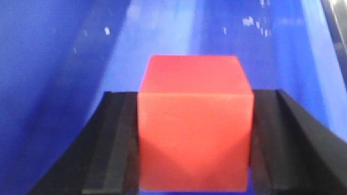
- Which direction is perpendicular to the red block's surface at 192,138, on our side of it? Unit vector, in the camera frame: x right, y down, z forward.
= x=-0.05, y=0.47, z=-0.88
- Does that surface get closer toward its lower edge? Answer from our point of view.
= No.
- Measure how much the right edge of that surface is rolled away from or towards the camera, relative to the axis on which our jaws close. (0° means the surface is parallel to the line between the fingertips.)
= 0 degrees.
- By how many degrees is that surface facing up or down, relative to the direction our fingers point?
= 5 degrees up.
